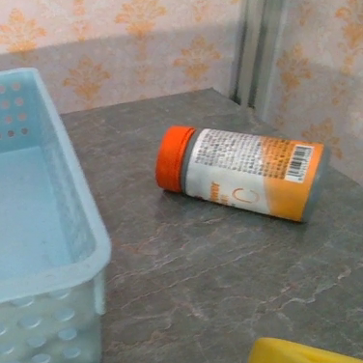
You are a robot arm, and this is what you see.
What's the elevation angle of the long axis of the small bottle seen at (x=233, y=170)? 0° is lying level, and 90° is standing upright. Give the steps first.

Ends: left (x=157, y=154); right (x=321, y=188)
Axis, right to left (right, down, forward): (-0.93, -0.24, 0.27)
Up: (0.06, -0.84, -0.54)
Result: 0°

